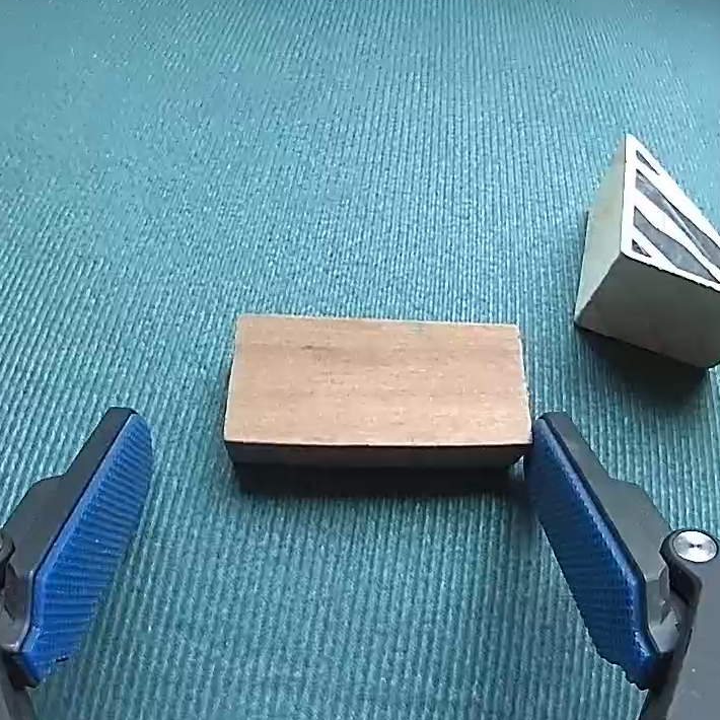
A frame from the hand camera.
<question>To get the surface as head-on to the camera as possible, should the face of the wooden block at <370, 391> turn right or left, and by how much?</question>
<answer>turn it left by 6 degrees</answer>
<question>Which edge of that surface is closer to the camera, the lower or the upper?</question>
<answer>the lower edge</answer>
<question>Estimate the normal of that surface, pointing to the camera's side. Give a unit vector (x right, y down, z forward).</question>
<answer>x=0.09, y=-0.44, z=-0.90</answer>
